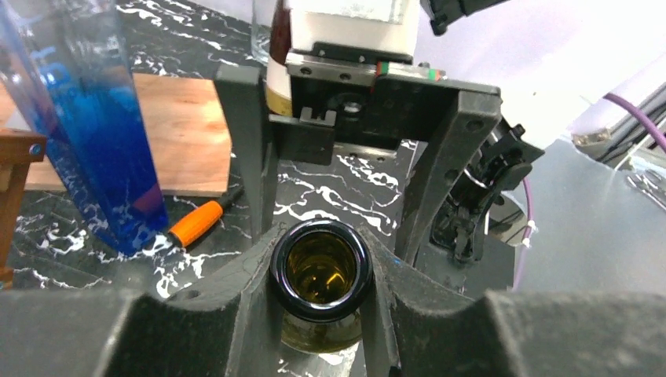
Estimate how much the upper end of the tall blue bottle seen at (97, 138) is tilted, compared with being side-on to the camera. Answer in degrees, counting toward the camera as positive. 44
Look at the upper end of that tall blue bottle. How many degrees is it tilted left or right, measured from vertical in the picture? 22 deg left.
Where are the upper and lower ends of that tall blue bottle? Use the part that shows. (42, 0) and (142, 250)
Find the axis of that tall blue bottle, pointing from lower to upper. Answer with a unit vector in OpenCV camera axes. (0.21, -0.65, -0.73)
